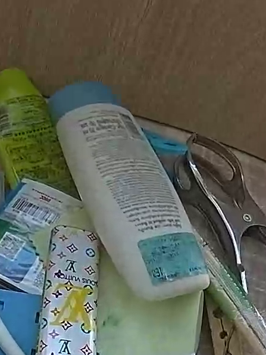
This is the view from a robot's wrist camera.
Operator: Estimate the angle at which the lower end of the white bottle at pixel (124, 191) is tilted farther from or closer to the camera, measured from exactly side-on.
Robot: closer by 38 deg
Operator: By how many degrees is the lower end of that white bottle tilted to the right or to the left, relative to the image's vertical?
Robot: right by 24 deg
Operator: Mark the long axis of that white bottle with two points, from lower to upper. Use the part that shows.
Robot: (174, 303) and (73, 82)
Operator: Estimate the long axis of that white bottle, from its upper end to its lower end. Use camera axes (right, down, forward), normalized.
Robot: (0.35, 0.74, -0.57)
